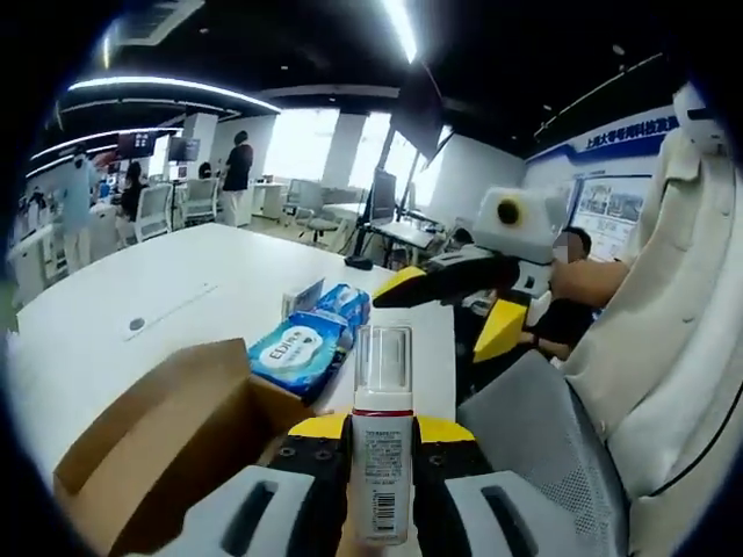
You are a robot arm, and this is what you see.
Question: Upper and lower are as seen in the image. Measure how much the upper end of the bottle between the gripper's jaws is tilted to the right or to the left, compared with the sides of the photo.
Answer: 1 deg right.

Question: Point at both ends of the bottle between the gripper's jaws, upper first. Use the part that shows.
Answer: (383, 326) and (380, 545)

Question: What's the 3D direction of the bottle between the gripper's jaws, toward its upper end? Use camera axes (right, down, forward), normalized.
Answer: (0.03, -0.92, 0.39)

